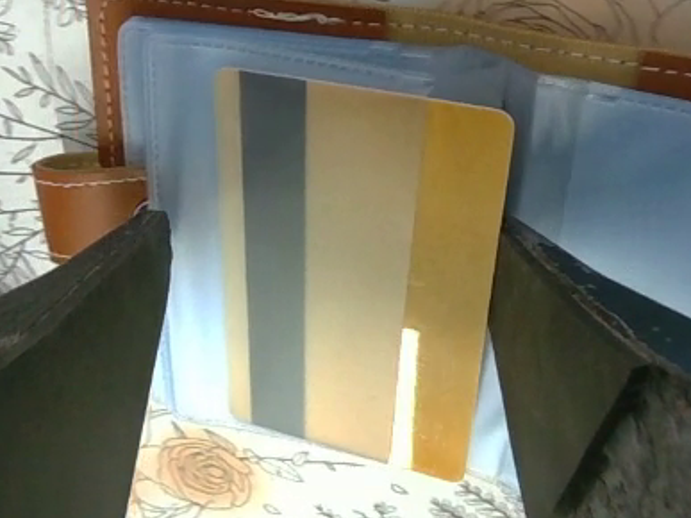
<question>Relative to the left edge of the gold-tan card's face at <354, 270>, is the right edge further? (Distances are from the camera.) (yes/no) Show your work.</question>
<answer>Normal (right, down, forward): (-0.28, 0.51, -0.81)
Result: no</answer>
